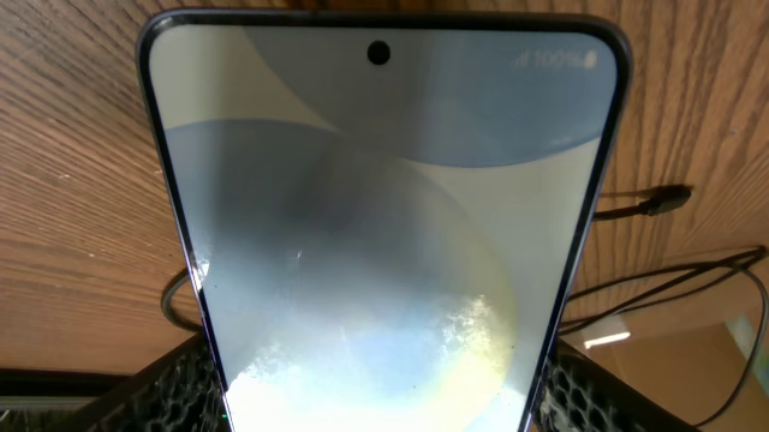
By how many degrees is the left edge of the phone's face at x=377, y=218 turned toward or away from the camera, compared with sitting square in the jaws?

0 degrees

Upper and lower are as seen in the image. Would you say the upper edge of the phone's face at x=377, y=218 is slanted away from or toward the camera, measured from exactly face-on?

toward

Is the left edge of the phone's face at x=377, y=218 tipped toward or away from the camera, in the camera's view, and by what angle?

2 degrees away

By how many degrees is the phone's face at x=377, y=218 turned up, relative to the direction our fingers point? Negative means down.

-1

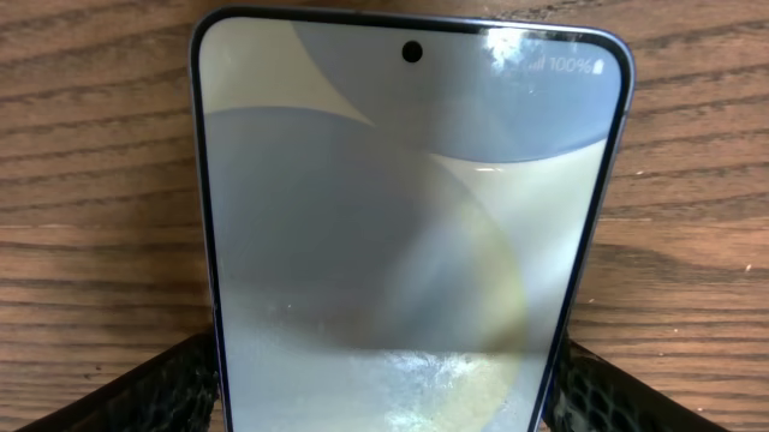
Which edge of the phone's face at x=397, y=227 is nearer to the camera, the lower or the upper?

upper

